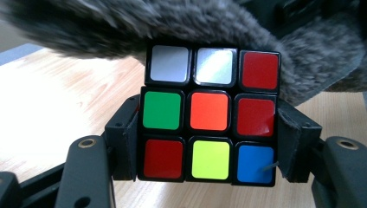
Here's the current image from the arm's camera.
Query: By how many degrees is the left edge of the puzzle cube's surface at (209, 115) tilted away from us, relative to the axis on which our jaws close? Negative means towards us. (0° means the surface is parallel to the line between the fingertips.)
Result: 0
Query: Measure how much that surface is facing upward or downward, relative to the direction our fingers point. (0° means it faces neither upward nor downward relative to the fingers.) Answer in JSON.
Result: {"direction": "up", "degrees": 20}
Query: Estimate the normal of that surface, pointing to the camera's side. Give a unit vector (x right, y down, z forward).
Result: x=0.00, y=-0.05, z=-1.00
